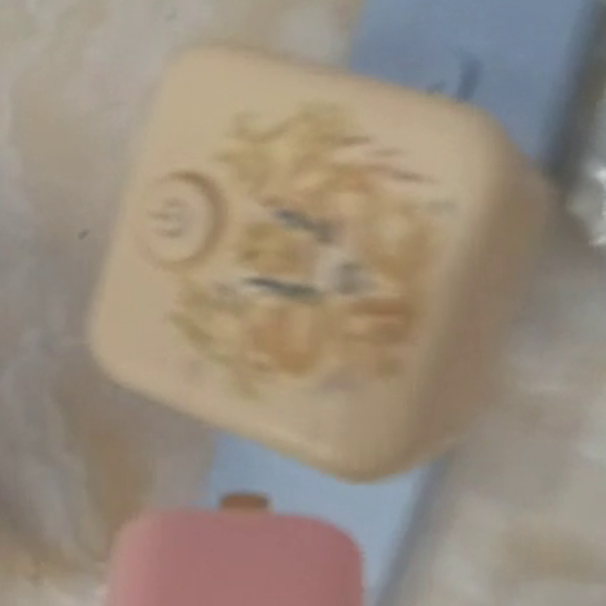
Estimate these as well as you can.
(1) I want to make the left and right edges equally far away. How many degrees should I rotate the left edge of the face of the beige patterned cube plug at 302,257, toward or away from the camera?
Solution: Turn it 22° toward the camera
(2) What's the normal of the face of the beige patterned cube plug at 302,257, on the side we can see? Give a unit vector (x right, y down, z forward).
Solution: x=-0.37, y=-0.03, z=-0.93
